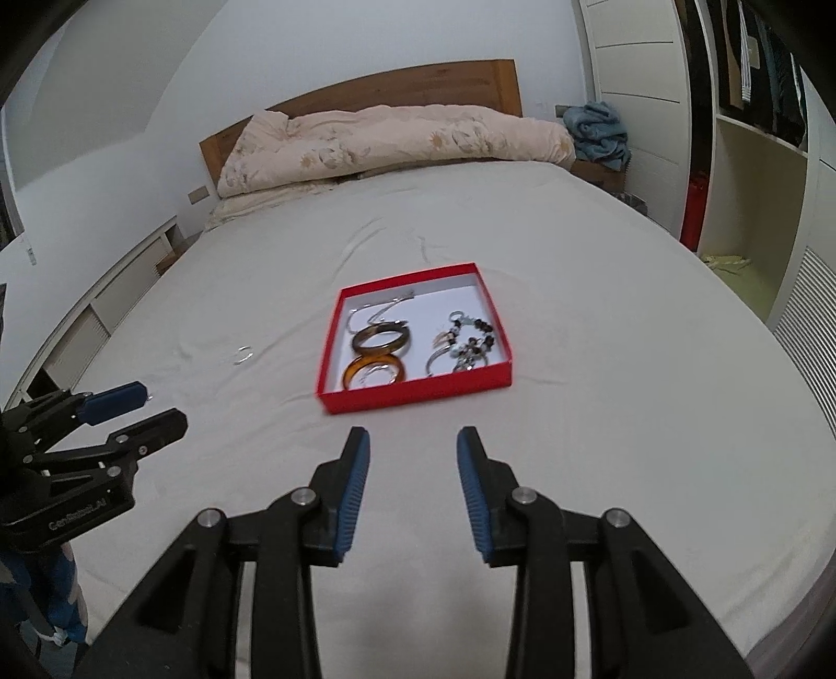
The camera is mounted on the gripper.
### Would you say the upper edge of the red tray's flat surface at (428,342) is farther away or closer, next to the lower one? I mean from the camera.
Farther away

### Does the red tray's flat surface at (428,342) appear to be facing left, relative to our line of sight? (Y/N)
Y

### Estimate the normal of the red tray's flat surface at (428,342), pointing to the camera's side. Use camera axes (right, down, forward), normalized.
x=-0.20, y=-0.73, z=-0.65

